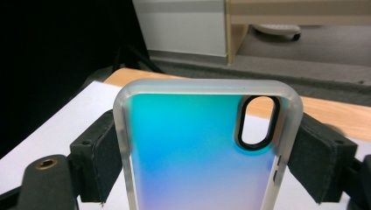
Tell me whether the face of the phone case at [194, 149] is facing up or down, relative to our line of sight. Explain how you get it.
Normal (right, down, forward): (0.05, 0.40, -0.91)
Result: down
